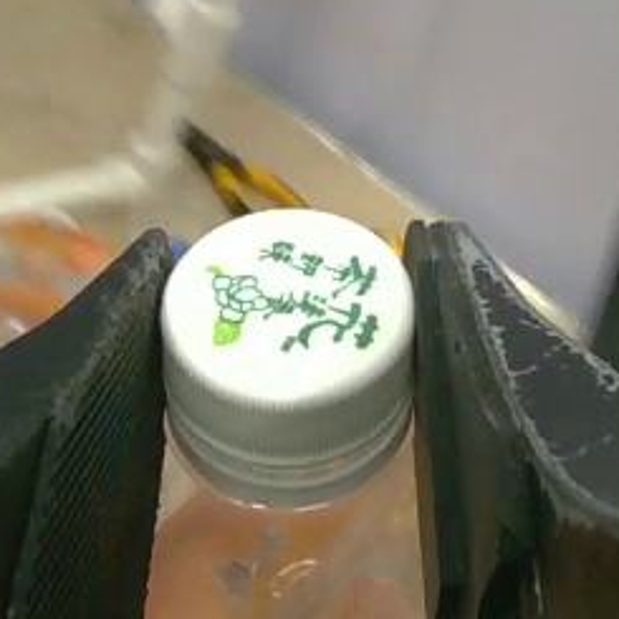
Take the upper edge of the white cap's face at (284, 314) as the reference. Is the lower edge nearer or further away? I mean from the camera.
nearer

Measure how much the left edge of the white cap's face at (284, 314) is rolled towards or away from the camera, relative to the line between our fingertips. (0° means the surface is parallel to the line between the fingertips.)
away by 1 degree

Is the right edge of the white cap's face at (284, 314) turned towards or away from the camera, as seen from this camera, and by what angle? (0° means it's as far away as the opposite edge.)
towards by 4 degrees

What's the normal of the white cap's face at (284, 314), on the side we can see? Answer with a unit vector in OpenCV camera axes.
[-0.04, -0.55, -0.83]

